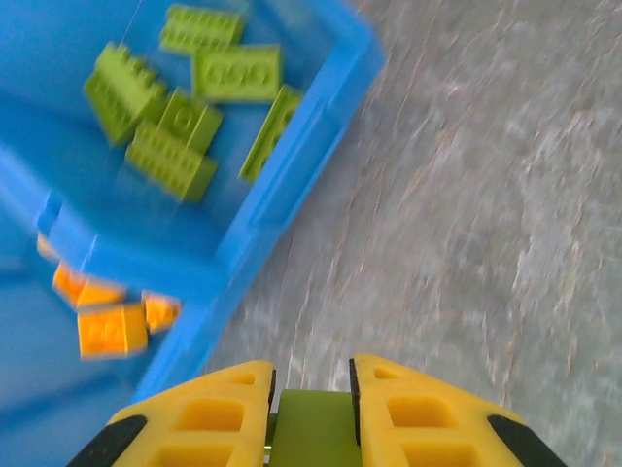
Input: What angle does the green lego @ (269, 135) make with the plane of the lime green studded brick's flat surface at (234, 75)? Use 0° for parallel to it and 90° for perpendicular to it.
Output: 2 deg
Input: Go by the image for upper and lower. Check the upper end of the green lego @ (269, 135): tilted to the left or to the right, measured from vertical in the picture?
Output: to the right
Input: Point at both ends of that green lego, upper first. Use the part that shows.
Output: (293, 88) and (246, 180)
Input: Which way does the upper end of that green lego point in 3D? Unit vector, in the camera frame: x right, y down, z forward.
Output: x=0.48, y=-0.86, z=-0.17
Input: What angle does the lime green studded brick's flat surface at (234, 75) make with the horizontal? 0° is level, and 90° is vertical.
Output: 3 deg
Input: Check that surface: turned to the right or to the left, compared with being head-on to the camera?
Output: to the left
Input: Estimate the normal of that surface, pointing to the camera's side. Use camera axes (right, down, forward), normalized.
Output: x=-0.41, y=-0.01, z=-0.91
